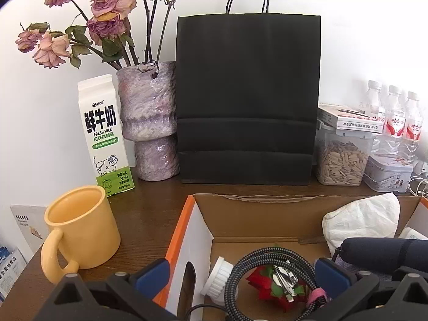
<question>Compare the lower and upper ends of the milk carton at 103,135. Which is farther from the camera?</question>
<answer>Lower</answer>
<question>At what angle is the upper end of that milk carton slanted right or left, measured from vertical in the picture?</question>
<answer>11 degrees left</answer>
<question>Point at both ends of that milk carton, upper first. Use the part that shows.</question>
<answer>95,77 and 118,193</answer>
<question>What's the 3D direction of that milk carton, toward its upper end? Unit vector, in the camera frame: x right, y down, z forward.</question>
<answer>(-0.08, -0.94, -0.33)</answer>
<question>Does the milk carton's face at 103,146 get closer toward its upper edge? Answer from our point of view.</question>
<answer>Yes</answer>
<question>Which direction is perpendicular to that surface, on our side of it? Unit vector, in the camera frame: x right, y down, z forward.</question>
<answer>(0.50, 0.27, -0.82)</answer>
